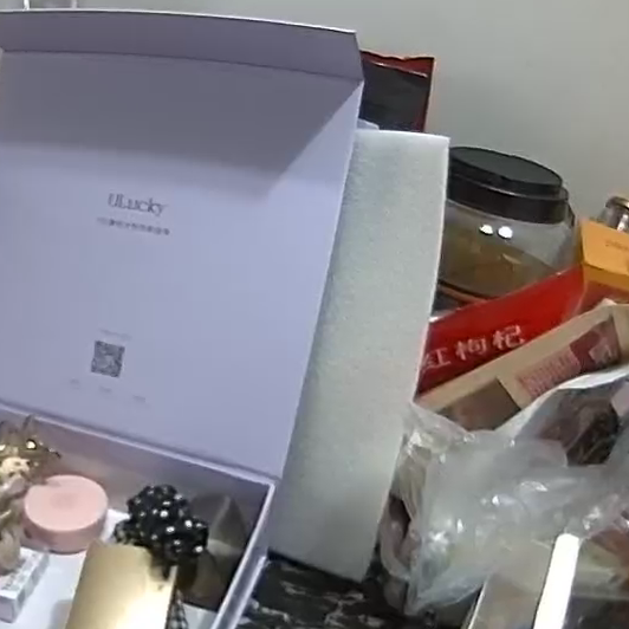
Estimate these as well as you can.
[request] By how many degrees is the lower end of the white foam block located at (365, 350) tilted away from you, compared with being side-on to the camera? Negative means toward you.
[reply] 11
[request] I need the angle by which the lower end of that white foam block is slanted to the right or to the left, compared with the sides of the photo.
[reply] Left by 12 degrees
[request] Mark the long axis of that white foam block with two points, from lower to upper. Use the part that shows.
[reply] (311, 569) and (408, 129)
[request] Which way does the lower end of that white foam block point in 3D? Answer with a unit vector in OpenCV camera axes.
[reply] [-0.20, 0.97, 0.13]
